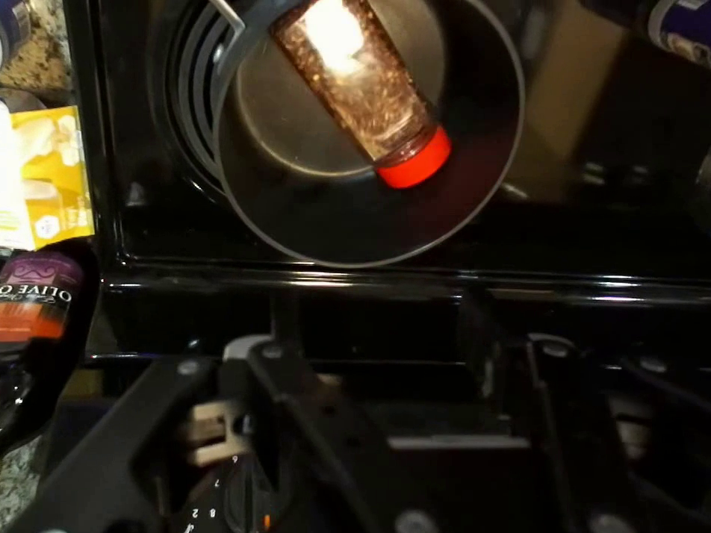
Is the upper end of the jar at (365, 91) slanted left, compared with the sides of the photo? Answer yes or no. Yes
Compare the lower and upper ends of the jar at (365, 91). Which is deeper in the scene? The lower end
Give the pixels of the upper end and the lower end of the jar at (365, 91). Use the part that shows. (296, 0) and (430, 176)
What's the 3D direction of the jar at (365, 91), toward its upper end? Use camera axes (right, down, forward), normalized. (-0.58, -0.62, -0.53)
